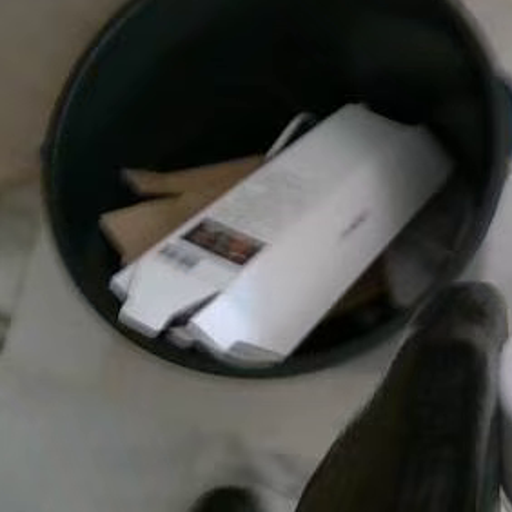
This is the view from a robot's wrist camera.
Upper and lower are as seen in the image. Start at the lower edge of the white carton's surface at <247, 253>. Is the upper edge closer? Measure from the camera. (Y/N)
N
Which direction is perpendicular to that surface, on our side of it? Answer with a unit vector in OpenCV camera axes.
(0.11, -0.62, -0.78)
